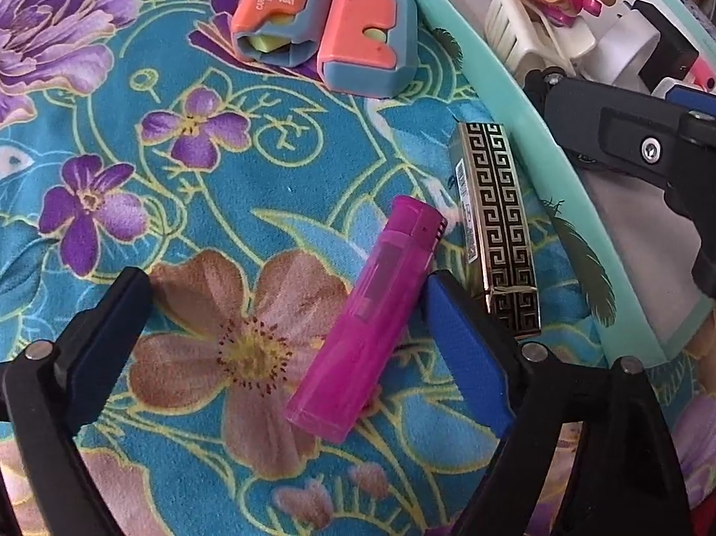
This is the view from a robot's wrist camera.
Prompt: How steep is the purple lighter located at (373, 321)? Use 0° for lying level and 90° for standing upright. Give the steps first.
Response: Ends: upper (426, 203); lower (309, 432)
Axis, lower to upper (right, down, forward): x=0.43, y=-0.87, z=0.23
Up: x=0.16, y=-0.26, z=-0.95
Result: 4 degrees

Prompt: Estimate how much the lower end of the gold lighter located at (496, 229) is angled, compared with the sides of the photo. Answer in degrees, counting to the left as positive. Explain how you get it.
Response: Ends: lower (508, 341); upper (473, 119)
Result: -9

